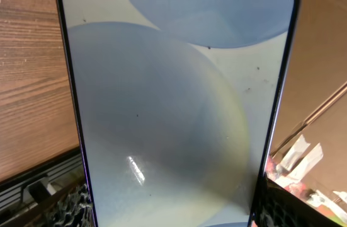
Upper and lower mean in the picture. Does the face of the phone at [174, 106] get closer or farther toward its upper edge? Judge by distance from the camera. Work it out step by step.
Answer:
Normal (right, down, forward): x=-0.02, y=0.35, z=-0.93
Result: Closer.
